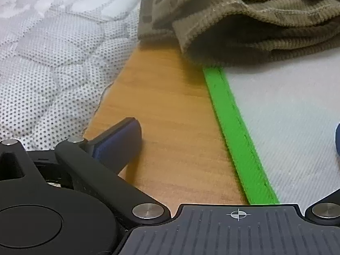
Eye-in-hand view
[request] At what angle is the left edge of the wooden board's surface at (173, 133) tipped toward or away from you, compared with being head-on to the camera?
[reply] Away by 8 degrees
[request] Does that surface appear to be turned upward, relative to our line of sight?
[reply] Yes
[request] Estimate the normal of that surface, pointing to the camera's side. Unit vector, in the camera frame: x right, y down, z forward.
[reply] [-0.11, -0.63, -0.77]
